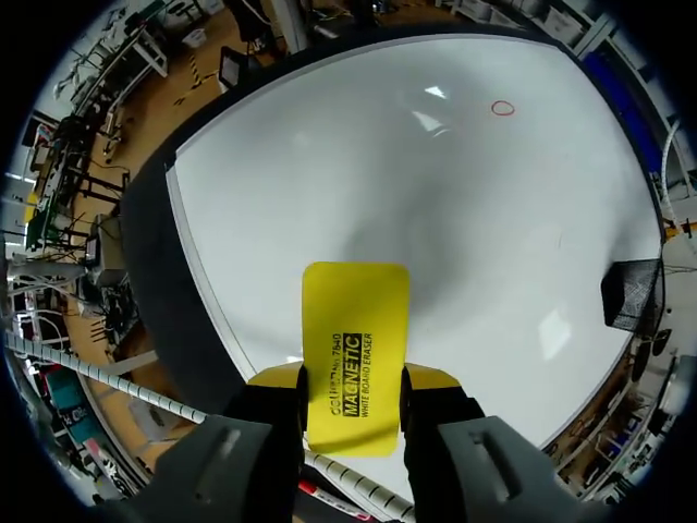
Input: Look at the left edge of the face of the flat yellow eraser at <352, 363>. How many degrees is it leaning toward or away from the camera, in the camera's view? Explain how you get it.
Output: Normal (right, down, forward): (-0.05, -0.11, -0.99)
Result: away by 2 degrees
